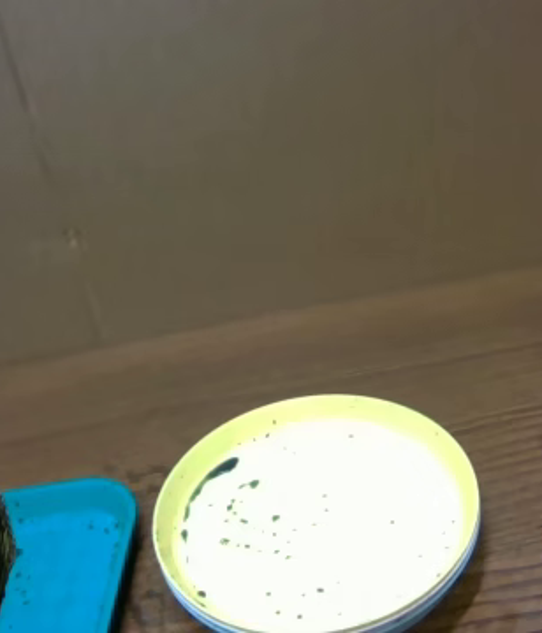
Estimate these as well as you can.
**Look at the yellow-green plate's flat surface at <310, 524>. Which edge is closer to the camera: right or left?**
Right

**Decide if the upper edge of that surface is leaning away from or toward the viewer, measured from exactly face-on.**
Away

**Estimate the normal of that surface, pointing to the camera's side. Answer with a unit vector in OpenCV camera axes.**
[-0.17, -0.89, -0.43]

